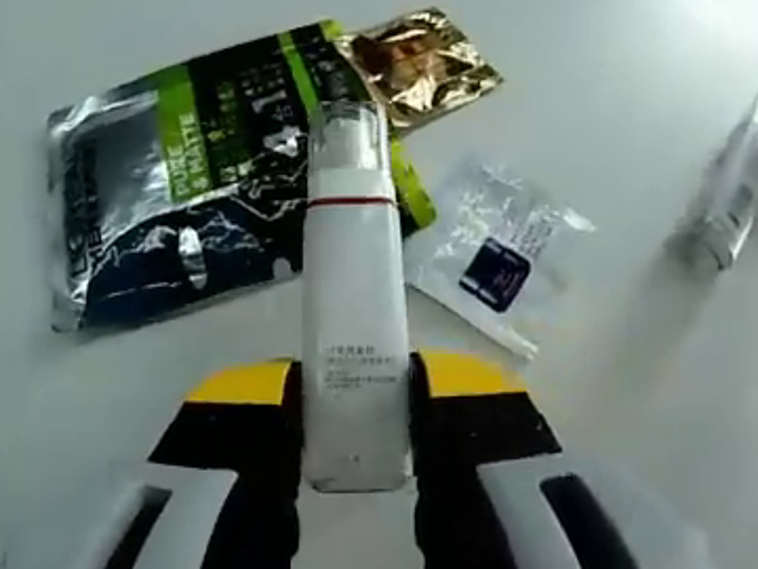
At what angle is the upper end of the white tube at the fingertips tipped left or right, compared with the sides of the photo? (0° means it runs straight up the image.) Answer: left by 2 deg
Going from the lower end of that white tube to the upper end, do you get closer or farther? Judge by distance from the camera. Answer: farther
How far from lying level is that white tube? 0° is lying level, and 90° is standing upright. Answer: 5 deg
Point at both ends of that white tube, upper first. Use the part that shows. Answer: column 344, row 103 and column 360, row 491
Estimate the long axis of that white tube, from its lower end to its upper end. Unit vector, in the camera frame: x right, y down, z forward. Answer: x=-0.07, y=-0.94, z=0.33
